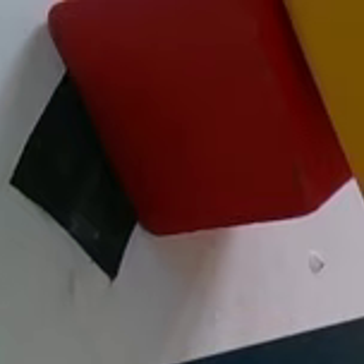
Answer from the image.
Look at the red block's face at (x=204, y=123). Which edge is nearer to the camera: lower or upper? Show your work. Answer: Normal (right, down, forward): [-0.57, 0.43, -0.70]
Result: the upper edge
